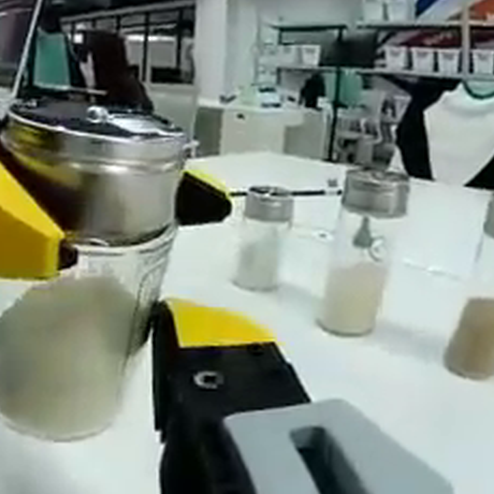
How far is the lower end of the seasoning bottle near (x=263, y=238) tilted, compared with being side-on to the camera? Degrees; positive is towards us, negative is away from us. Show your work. Ends: lower (x=254, y=290); upper (x=271, y=187)
Axis, upper to lower (right, down, forward): [-0.14, 0.95, 0.29]
Result: -16
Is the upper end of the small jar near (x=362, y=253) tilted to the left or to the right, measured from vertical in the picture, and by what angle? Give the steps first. Ends: upper (x=378, y=170); lower (x=340, y=334)
Result: to the right by 13°
